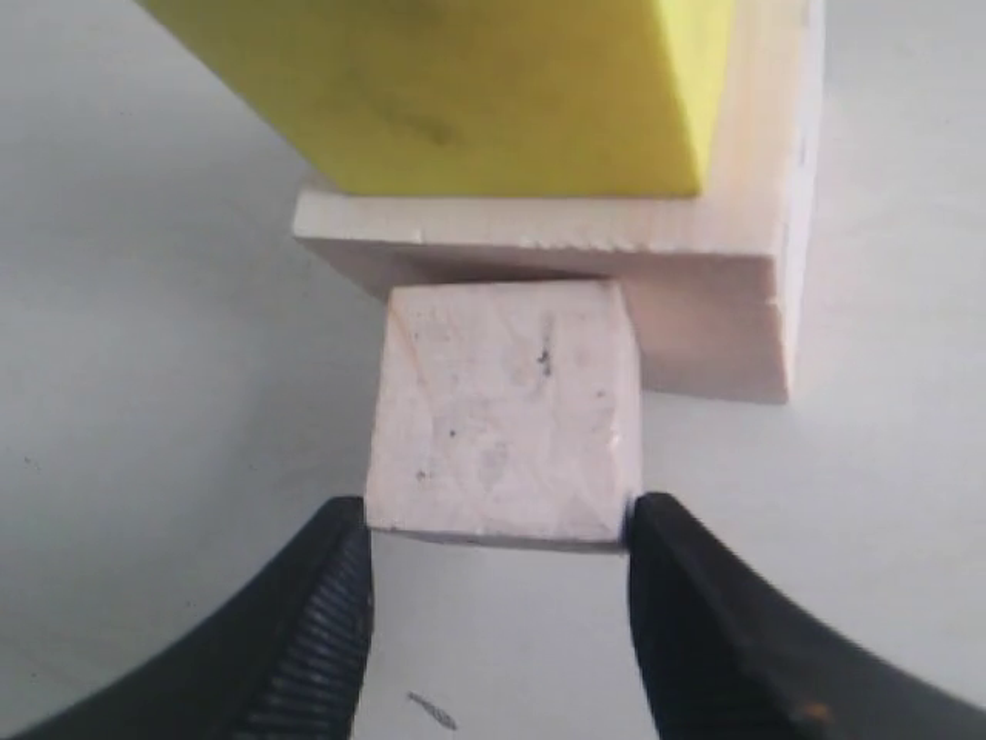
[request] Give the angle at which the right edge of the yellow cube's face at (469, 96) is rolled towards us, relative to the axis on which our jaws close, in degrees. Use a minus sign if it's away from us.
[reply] 11
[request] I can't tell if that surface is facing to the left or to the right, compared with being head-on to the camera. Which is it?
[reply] To the left
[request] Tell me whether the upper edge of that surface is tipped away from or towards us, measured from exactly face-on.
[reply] Towards us
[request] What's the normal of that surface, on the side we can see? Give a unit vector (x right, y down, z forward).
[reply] [-0.20, 0.94, -0.27]
